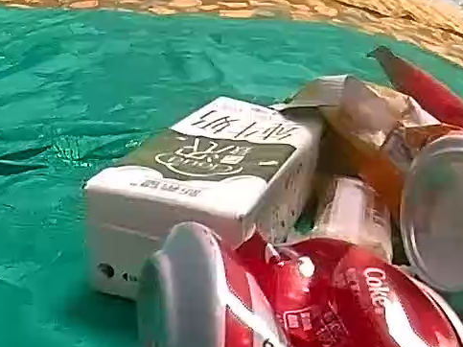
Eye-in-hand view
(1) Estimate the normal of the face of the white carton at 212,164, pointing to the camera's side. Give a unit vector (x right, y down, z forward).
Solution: x=0.09, y=-0.92, z=-0.39
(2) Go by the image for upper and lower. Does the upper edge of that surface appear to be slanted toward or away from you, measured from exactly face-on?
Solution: Away
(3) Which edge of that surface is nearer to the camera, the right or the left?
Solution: Left
